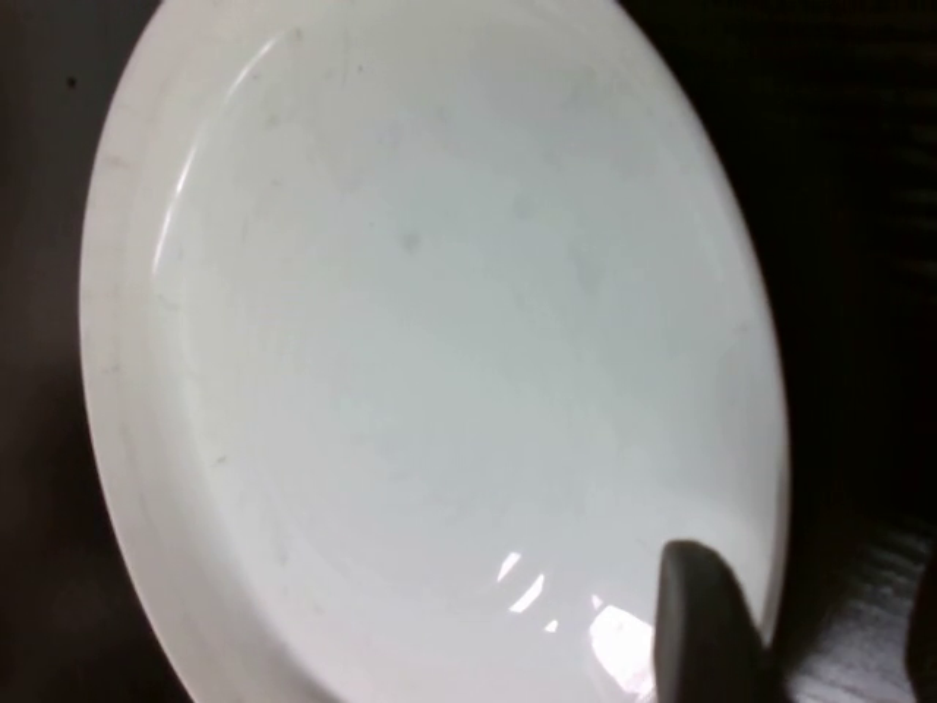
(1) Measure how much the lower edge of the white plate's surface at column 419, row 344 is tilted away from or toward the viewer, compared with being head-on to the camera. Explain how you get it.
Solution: Normal (right, down, forward): (-0.65, 0.15, -0.74)
Result: 12 deg away from the viewer
